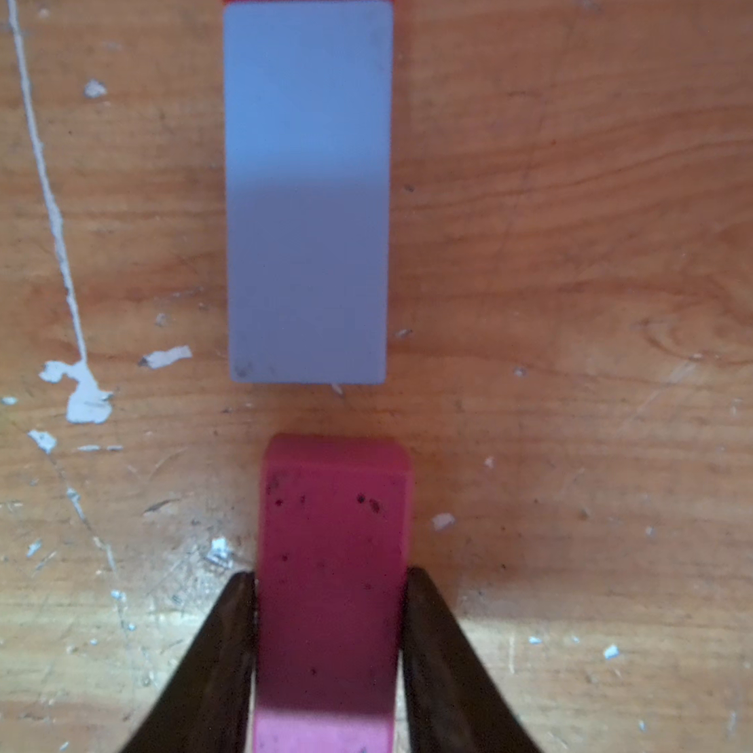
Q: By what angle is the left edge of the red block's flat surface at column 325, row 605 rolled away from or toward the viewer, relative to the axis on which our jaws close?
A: away by 2 degrees
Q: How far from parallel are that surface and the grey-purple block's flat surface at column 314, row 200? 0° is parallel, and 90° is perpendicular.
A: 3 degrees
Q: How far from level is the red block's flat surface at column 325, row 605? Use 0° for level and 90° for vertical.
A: 4 degrees
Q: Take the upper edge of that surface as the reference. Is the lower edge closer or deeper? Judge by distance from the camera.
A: deeper
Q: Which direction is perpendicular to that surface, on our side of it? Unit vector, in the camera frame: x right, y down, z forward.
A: [0.06, 0.15, -0.99]
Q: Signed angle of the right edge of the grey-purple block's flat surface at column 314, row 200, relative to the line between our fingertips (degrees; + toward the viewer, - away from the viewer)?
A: 2
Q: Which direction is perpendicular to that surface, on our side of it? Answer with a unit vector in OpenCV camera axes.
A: [0.05, 0.20, -0.98]
